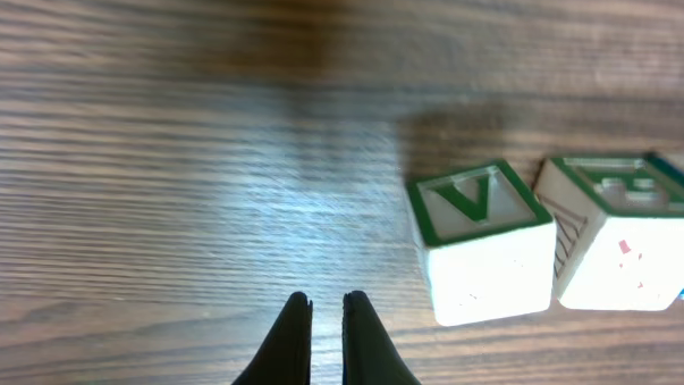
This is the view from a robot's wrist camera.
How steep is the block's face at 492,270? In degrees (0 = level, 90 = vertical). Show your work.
Normal (right, down, forward): [0.04, 0.42, -0.91]
Up: [0.04, 0.57, -0.82]
Result: 10°.

